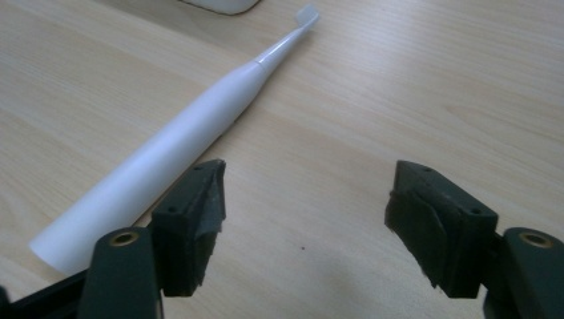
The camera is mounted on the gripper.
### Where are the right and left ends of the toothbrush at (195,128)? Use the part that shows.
(319,14) and (48,264)

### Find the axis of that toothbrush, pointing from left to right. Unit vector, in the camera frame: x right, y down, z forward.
x=0.58, y=-0.70, z=0.43

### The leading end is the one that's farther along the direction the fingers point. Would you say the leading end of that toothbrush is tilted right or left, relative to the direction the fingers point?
right

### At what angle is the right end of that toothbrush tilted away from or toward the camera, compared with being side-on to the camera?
away by 25°

